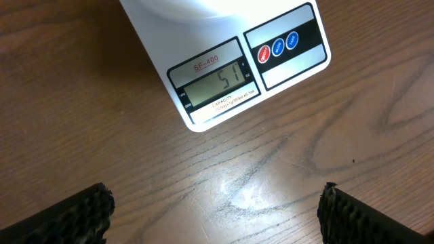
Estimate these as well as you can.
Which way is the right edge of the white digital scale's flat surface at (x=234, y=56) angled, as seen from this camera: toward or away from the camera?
away from the camera

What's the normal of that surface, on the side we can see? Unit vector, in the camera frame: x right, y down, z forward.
(0.18, 0.21, -0.96)

